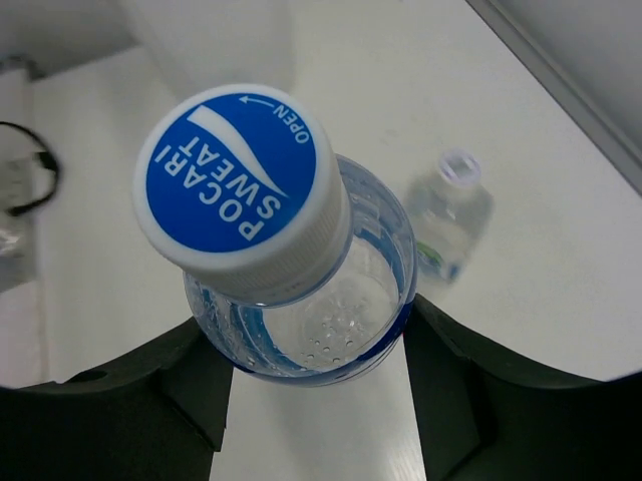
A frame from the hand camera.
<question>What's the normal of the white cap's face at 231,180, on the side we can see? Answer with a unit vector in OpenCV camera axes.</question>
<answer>[-0.13, -0.32, -0.94]</answer>
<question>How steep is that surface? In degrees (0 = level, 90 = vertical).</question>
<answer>7°.</answer>
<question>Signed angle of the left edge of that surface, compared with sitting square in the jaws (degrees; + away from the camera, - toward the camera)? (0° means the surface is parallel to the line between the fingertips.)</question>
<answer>7</answer>
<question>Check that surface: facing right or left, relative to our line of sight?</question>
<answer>Left.</answer>
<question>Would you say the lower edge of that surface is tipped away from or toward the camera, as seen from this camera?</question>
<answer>Toward.</answer>
